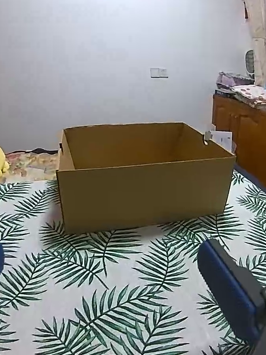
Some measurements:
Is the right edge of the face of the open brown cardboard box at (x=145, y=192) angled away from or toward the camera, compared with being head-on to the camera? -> away
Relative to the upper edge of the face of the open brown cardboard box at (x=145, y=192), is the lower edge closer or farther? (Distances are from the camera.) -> farther
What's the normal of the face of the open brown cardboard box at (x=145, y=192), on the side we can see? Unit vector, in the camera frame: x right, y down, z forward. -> x=0.23, y=0.49, z=-0.84
